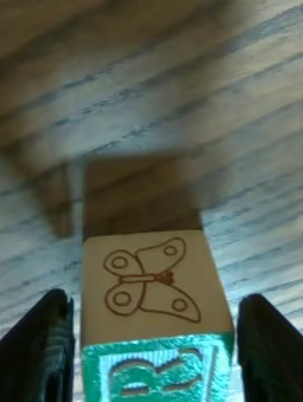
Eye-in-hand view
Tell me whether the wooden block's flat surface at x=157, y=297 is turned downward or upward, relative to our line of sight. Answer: Up
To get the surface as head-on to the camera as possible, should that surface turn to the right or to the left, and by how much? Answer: Turn it left by 2°
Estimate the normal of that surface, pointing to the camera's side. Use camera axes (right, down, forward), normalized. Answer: [0.02, -0.74, -0.67]
